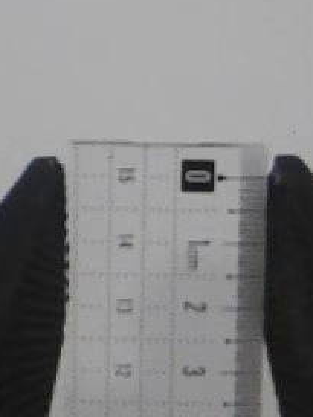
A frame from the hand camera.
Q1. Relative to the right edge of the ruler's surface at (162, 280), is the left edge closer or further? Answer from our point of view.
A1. further

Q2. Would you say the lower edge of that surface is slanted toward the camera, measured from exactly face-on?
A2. no

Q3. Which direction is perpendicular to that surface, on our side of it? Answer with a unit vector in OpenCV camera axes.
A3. [-0.16, 0.27, -0.95]

